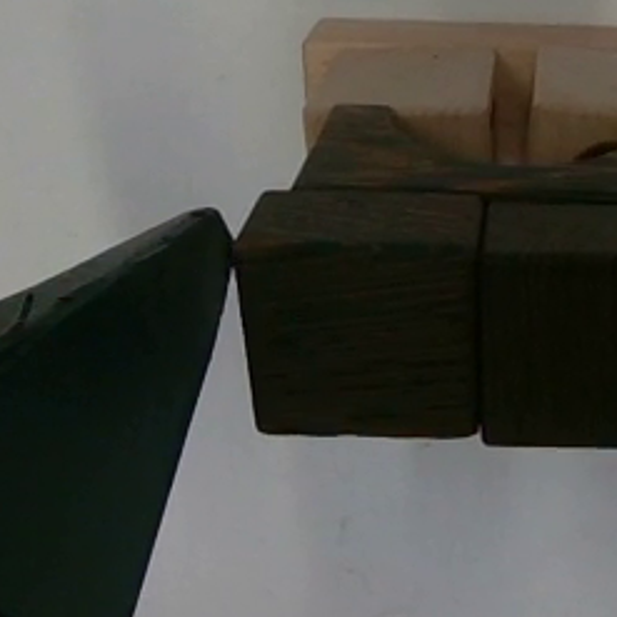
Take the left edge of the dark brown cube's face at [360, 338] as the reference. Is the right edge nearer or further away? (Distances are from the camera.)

Nearer.

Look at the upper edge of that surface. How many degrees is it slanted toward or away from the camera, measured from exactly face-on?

34° toward the camera.

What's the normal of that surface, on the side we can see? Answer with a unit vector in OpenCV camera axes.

[-0.19, 0.53, -0.83]

